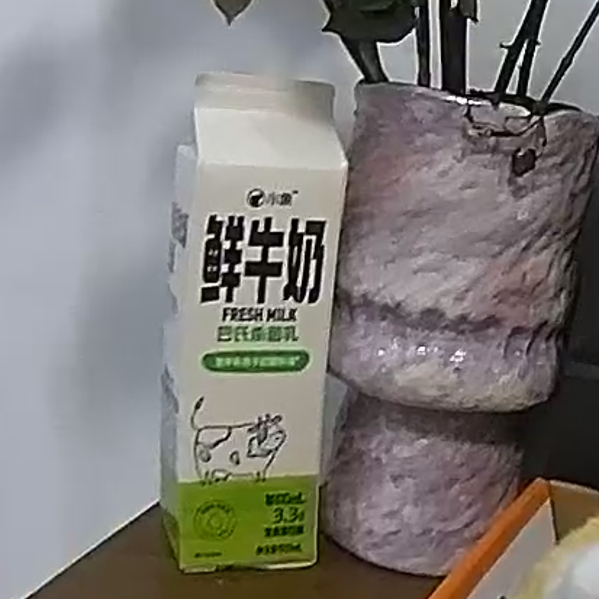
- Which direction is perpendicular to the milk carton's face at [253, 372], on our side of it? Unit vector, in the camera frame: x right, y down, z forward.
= x=0.22, y=0.22, z=-0.95
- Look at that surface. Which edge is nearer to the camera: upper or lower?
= Upper
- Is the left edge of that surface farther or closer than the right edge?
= Closer
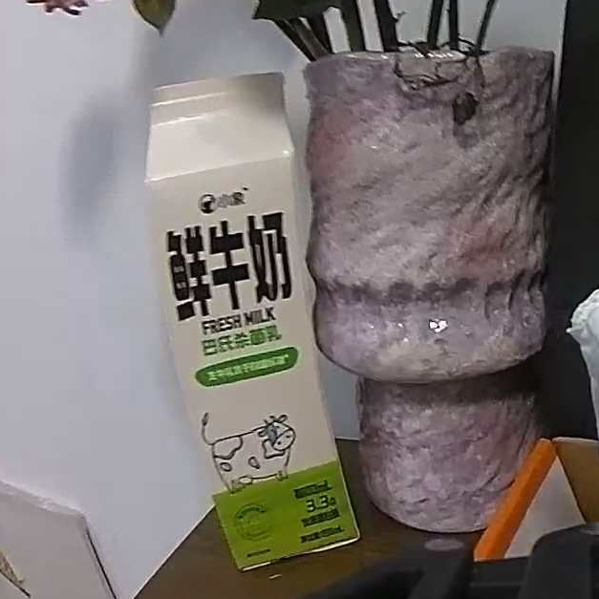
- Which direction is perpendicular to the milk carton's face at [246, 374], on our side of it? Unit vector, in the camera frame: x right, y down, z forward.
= x=0.10, y=0.25, z=-0.96
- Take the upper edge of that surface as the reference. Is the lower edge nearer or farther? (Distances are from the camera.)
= Farther
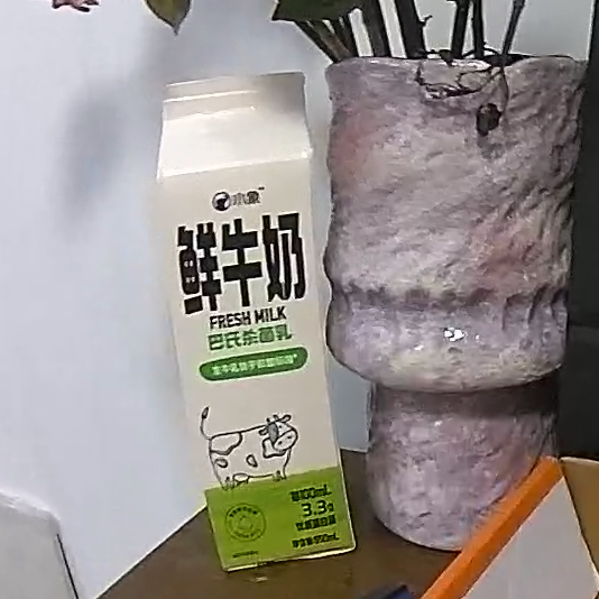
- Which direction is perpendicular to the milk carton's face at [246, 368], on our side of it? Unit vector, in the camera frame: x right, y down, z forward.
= x=0.05, y=0.24, z=-0.97
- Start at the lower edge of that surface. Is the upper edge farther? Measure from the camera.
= Nope
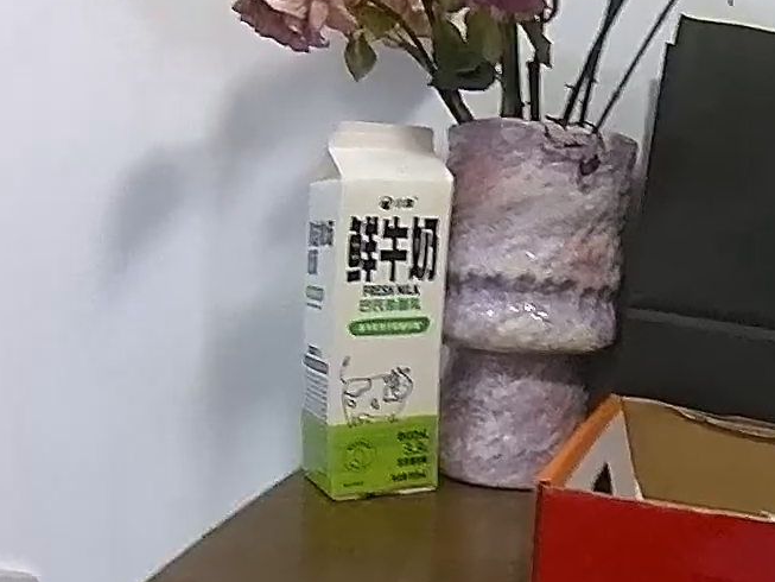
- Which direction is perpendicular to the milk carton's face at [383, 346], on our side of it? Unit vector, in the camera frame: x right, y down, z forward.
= x=0.33, y=0.06, z=-0.94
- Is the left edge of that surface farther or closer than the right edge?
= Closer
